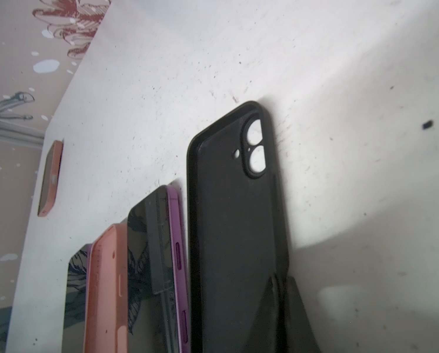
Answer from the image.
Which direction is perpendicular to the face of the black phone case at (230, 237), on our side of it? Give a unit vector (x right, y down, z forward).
(-0.77, -0.14, -0.62)
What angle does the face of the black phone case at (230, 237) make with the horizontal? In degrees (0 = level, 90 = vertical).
2°.
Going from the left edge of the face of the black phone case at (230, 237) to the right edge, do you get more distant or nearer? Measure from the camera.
Nearer.
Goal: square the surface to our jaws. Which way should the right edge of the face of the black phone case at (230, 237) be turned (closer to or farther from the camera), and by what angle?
Turn it 34° farther from the camera.
